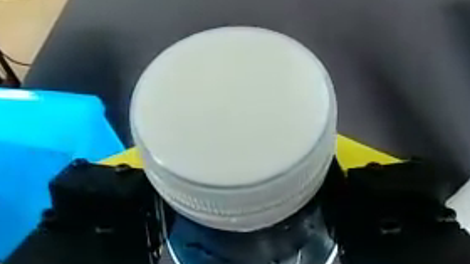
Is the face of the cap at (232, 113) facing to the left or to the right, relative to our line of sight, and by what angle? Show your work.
Normal (right, down, forward): (-0.08, -0.38, -0.92)
Result: To the left by 5°.
